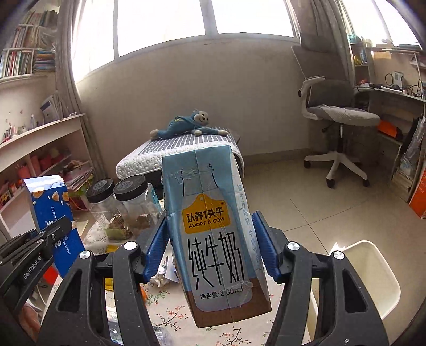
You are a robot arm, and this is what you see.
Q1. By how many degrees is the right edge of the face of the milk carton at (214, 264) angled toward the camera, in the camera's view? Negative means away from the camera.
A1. 2

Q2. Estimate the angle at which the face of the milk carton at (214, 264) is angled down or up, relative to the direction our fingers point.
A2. 40° up

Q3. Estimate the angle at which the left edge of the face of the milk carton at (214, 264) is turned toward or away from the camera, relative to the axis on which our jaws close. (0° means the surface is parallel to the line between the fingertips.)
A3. 3° away

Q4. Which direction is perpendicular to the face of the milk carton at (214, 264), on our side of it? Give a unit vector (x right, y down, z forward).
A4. x=-0.05, y=-0.43, z=-0.90

